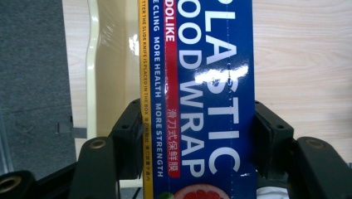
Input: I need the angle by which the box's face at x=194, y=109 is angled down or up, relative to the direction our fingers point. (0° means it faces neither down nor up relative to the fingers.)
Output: 18 deg up
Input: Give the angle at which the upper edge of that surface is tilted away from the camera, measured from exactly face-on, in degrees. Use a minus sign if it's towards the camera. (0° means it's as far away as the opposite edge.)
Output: -3
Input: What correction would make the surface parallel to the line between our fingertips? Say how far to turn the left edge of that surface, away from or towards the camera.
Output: Turn it 3 deg away from the camera
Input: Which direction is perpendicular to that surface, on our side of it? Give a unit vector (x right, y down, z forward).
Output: (0.05, -0.01, -1.00)
